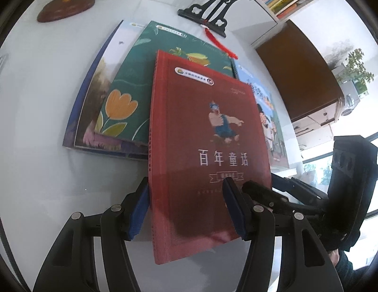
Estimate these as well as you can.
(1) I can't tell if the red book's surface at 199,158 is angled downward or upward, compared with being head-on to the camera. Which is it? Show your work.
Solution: Normal (right, down, forward): [0.44, -0.27, -0.86]
Result: Upward
